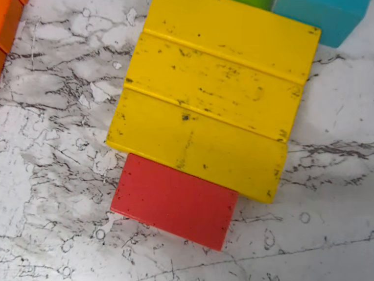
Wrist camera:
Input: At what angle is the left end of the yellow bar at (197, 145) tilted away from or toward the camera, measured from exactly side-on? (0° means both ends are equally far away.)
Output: 3 degrees away
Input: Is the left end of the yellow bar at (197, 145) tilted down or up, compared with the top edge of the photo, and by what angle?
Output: 20 degrees up
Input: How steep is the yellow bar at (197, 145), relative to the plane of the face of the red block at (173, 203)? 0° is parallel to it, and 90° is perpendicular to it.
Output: 0 degrees
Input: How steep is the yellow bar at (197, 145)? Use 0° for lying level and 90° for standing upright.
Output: 1 degree
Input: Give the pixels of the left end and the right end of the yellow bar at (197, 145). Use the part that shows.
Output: (113, 115) and (282, 175)
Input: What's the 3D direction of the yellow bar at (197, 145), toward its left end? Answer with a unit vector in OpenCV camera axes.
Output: x=-0.95, y=-0.31, z=0.08
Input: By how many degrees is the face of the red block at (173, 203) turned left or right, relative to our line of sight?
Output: 2 degrees left
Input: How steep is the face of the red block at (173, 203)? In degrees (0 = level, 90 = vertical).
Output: 1 degree
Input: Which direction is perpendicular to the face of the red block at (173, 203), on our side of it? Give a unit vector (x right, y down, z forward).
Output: x=0.00, y=-0.23, z=-0.97
